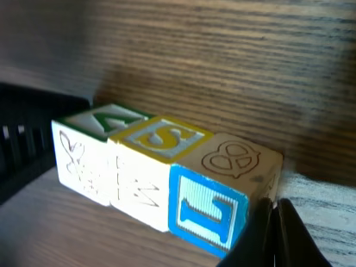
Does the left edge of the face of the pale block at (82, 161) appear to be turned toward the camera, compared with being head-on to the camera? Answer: no
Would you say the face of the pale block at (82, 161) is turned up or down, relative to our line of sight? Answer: down
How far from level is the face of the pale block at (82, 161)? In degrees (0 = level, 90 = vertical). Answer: 1 degree
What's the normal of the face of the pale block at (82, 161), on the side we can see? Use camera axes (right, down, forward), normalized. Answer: [-0.64, 0.33, -0.70]
